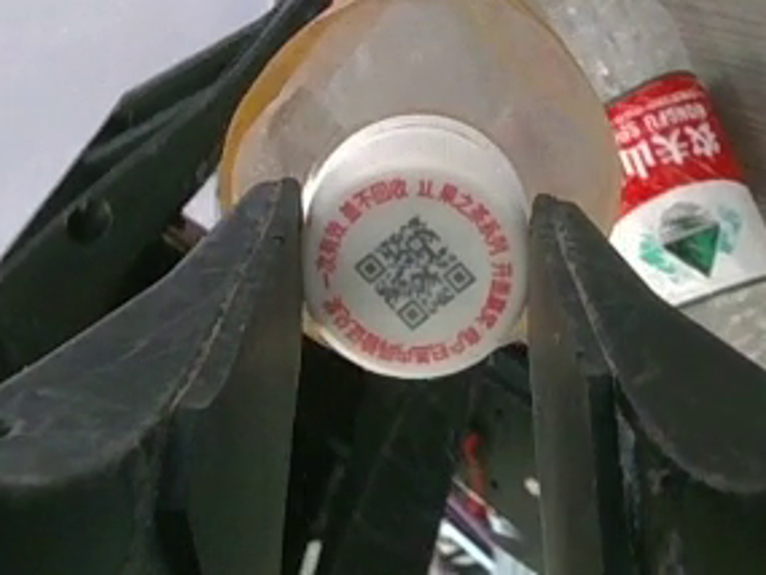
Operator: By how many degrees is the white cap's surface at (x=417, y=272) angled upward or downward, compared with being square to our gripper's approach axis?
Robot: Up by 33°.
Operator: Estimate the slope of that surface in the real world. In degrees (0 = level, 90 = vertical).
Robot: 60°.
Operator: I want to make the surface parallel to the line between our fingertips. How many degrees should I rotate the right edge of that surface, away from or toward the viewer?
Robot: Turn it toward the viewer by 4°.
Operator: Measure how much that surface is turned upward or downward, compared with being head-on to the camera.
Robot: Down by 27°.
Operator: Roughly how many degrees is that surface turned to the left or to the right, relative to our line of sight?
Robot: Right by 4°.
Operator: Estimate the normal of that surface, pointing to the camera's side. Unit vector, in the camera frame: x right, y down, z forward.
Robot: [0.03, 0.46, -0.89]
